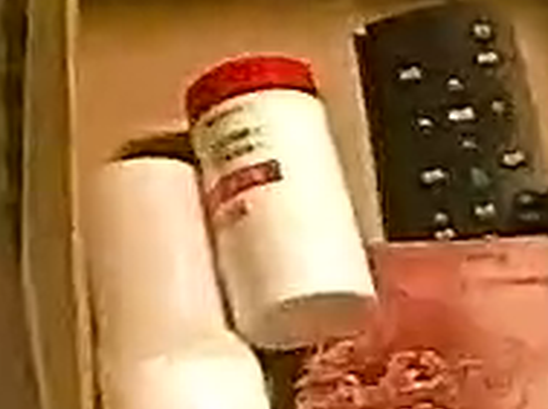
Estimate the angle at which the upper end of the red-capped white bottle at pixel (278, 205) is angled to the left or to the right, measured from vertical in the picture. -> to the left by 15°
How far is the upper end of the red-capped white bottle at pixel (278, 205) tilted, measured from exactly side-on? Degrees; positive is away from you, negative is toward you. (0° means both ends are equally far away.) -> 27
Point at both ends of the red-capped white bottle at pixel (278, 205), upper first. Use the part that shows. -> (240, 58) and (316, 350)
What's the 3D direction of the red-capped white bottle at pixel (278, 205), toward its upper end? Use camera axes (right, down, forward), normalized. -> [-0.21, -0.87, 0.44]
